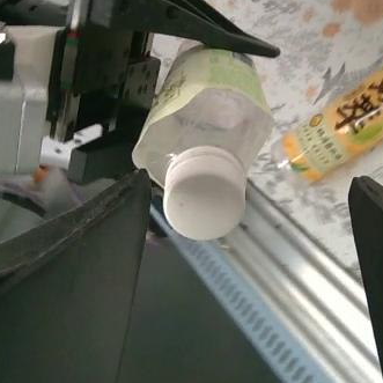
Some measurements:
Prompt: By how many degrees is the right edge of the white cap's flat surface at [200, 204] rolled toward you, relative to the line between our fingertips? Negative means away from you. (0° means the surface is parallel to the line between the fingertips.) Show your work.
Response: Normal (right, down, forward): (-0.01, 0.45, -0.89)
Line between the fingertips: (0.99, 0.01, -0.14)
Result: -7

